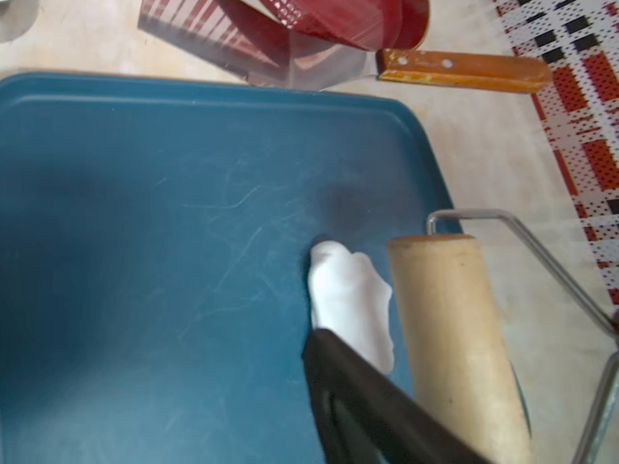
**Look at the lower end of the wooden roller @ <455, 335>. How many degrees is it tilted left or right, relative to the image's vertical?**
14° right

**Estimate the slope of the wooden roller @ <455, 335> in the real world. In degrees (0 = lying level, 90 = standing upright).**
5°

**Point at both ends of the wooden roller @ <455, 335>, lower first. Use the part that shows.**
<485, 461> and <430, 234>

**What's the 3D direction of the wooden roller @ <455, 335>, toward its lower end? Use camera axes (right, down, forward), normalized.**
[0.12, 0.99, 0.01]

